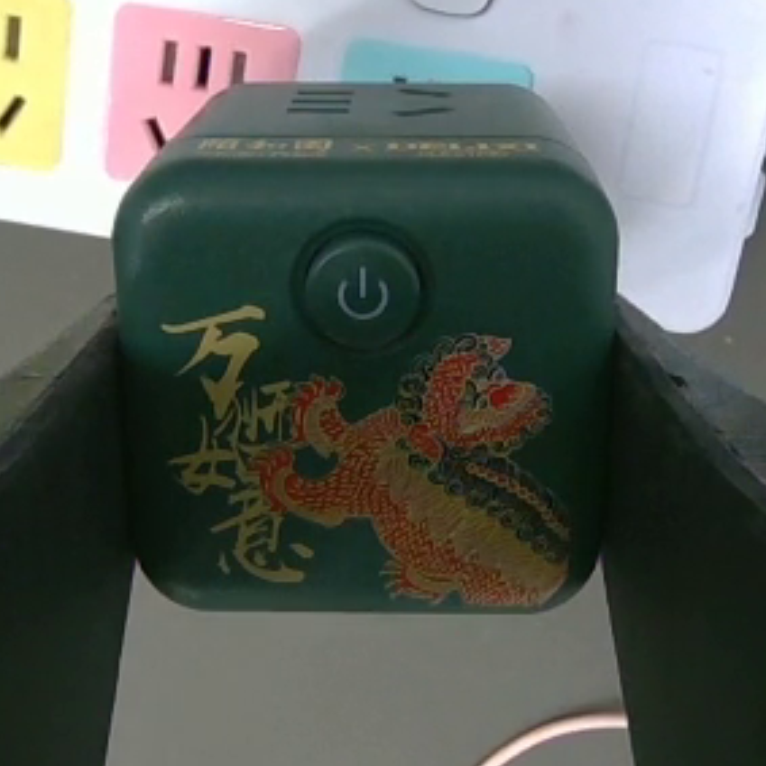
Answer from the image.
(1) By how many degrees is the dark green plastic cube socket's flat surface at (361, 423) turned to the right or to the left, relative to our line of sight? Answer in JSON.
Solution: {"direction": "left", "degrees": 2}
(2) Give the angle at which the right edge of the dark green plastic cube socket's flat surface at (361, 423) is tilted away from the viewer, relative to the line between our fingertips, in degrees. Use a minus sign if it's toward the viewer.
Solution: -1
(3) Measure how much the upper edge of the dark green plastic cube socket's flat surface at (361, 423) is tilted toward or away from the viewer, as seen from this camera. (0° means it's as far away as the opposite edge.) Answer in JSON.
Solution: {"direction": "toward", "degrees": 25}
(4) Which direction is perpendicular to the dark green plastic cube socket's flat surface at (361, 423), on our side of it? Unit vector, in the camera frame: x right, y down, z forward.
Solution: (-0.01, 0.39, -0.92)
